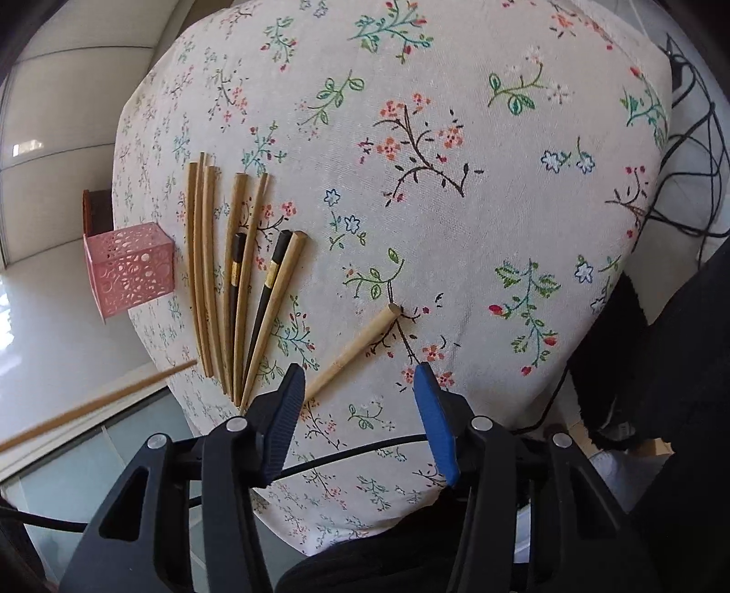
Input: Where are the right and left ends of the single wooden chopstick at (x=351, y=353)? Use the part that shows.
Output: (x=398, y=305) and (x=302, y=399)
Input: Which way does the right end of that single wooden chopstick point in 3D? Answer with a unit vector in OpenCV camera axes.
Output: (0.53, -0.63, -0.57)
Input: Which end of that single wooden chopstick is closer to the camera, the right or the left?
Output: right
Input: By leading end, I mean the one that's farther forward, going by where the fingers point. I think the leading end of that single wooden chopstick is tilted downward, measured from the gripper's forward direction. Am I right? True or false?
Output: true
